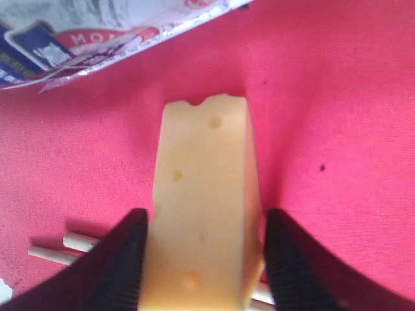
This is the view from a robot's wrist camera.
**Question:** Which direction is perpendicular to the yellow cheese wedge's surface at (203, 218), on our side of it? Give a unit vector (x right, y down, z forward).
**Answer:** [-0.31, -0.32, -0.90]

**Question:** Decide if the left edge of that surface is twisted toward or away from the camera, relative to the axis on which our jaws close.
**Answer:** Away.

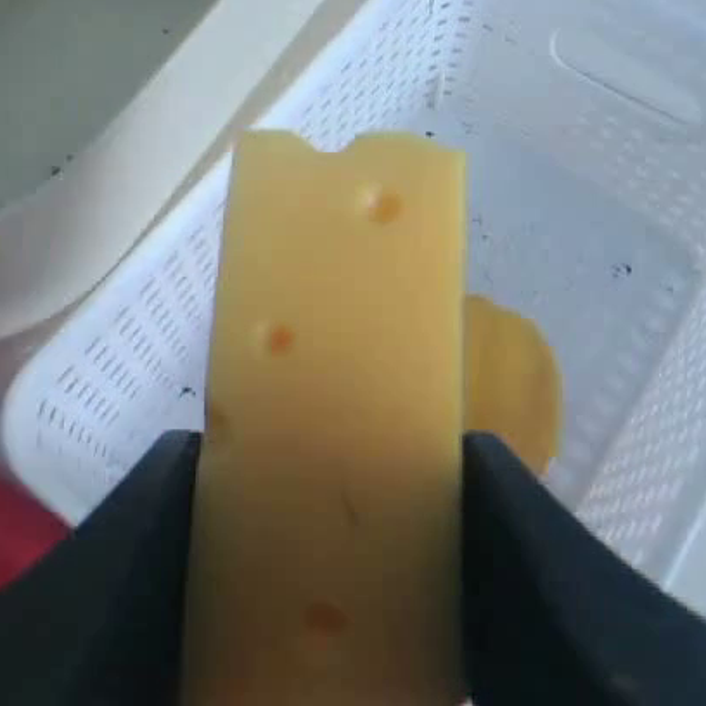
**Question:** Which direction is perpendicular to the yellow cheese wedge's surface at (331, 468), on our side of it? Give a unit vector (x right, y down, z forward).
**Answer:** [0.02, -0.23, -0.97]

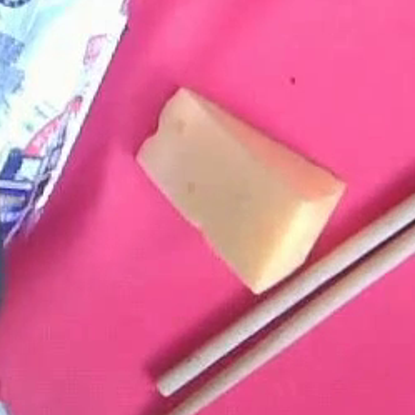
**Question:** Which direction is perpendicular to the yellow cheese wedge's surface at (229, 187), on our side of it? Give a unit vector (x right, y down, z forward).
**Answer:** [-0.64, -0.13, -0.76]

